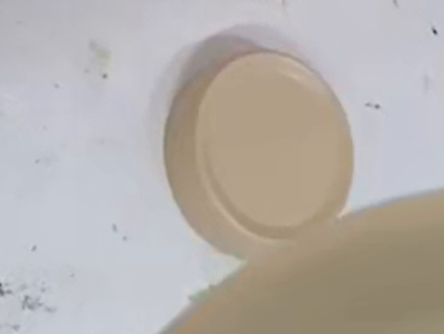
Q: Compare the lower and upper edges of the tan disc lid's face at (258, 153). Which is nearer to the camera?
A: Lower.
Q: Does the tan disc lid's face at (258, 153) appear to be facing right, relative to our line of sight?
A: Yes.
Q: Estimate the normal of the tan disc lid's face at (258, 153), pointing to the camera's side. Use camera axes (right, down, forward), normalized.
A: [0.50, -0.20, -0.85]
